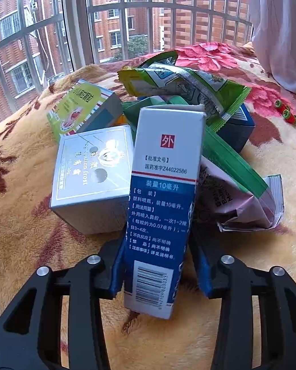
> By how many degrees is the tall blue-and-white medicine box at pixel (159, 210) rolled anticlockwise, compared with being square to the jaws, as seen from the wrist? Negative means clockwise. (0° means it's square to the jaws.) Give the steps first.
Ends: upper (171, 101); lower (146, 317)
Axis, lower to upper (right, down, forward): (0.10, -0.99, -0.14)
Fingers: (0.07, -0.26, 0.96)
Result: -6
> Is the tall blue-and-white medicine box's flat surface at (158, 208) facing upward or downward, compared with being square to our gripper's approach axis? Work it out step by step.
Normal (right, down, forward): (-0.24, 0.11, -0.97)
Fingers: (0.07, -0.26, 0.96)
Result: upward
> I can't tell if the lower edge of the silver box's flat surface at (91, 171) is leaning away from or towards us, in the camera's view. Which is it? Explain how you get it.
Normal (right, down, forward): (0.04, -0.50, -0.87)
Result: towards us
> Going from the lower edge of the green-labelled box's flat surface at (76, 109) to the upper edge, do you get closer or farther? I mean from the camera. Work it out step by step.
Normal (right, down, forward): (-0.43, -0.34, -0.83)
Result: farther
